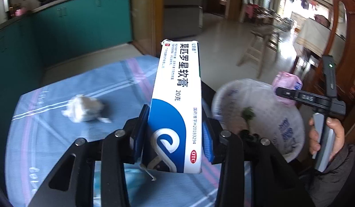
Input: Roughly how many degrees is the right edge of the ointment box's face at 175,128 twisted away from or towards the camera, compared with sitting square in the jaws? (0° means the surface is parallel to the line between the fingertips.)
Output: 3° towards
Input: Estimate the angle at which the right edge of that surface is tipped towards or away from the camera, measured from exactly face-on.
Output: 1° towards
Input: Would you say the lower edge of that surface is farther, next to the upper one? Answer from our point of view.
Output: no
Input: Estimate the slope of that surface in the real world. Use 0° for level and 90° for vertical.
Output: 20°
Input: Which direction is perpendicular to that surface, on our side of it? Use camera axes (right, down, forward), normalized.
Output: [-0.01, -0.40, -0.92]
